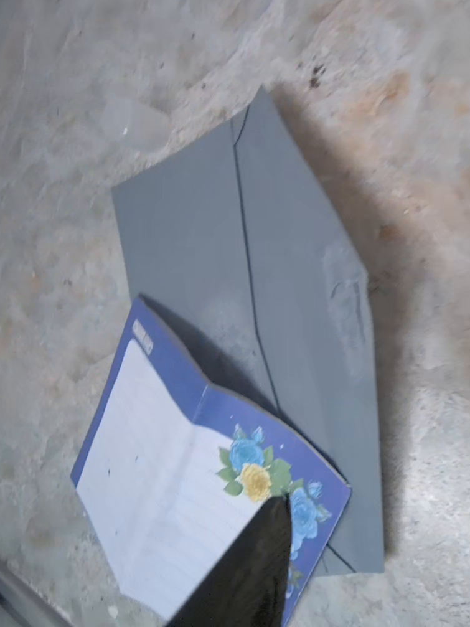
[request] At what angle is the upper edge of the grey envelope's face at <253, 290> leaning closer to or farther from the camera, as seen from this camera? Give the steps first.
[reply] Normal (right, down, forward): x=-0.69, y=0.00, z=-0.72
Result: 3 deg farther
